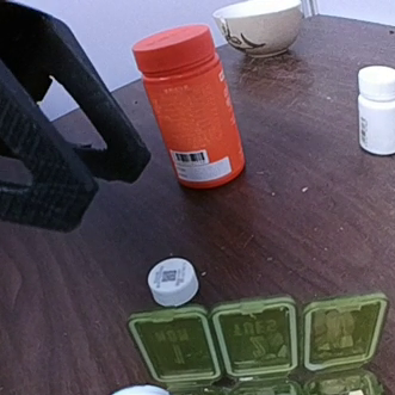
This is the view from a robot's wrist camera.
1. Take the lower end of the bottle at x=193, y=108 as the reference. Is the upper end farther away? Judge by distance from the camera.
No
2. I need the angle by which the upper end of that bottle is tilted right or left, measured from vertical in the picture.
Left by 16 degrees
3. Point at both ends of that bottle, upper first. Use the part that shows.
x=169, y=29 and x=214, y=187
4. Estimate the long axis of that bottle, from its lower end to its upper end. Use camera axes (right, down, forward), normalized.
x=-0.22, y=-0.81, z=-0.55
